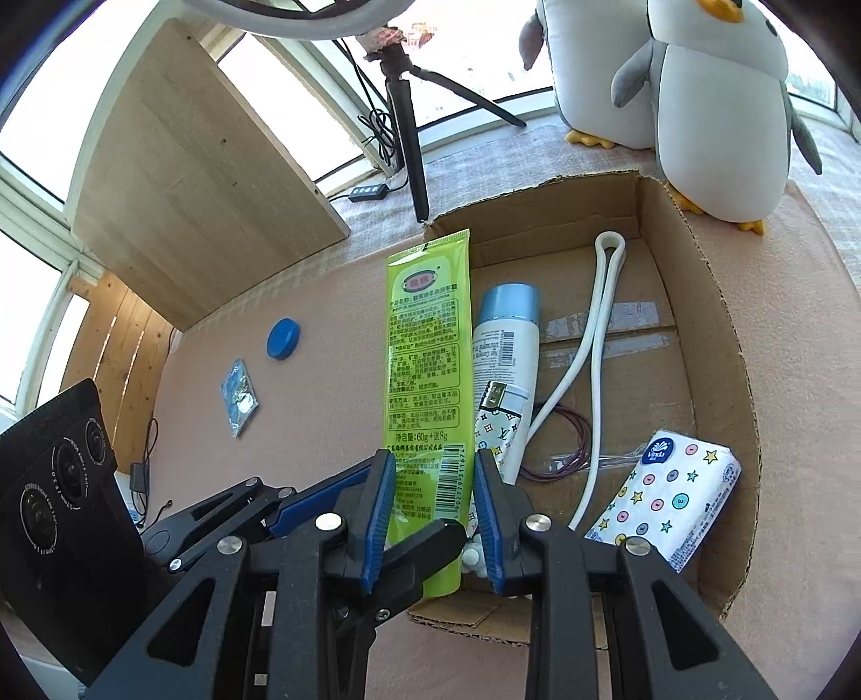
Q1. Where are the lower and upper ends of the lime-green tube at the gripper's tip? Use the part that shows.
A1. (433, 544) and (425, 229)

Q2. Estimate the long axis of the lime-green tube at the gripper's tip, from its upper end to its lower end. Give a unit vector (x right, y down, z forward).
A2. x=0.03, y=0.95, z=-0.30

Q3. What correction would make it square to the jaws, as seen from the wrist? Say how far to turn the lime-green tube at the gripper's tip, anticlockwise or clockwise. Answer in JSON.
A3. {"turn": "clockwise", "degrees": 2}

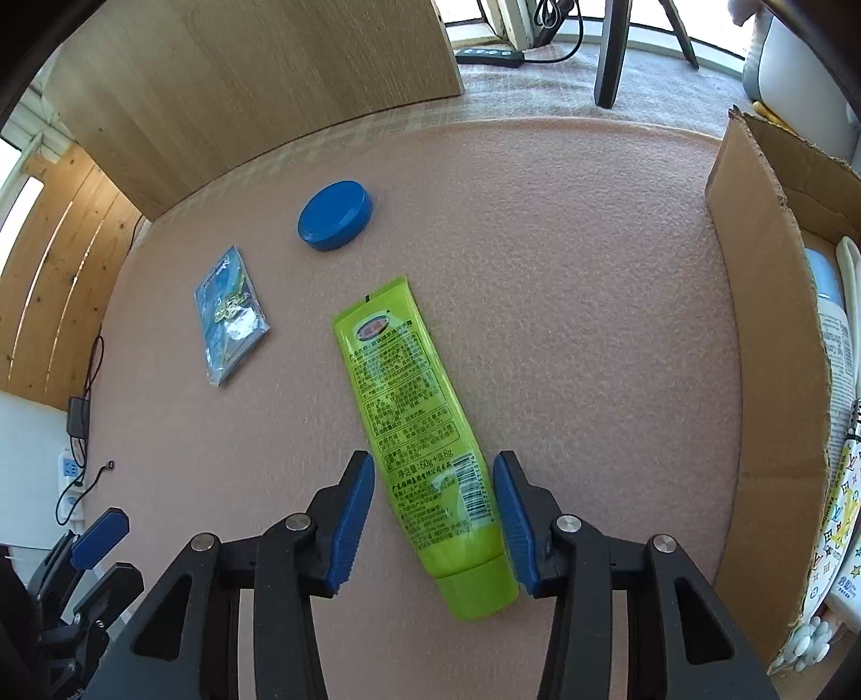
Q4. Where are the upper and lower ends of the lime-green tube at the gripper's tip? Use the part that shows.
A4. (365, 289) and (491, 614)

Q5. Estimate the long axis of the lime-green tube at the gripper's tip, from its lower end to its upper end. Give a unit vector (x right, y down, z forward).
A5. x=-0.35, y=-0.80, z=0.49

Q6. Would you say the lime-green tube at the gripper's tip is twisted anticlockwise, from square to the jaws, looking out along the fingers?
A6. Yes.

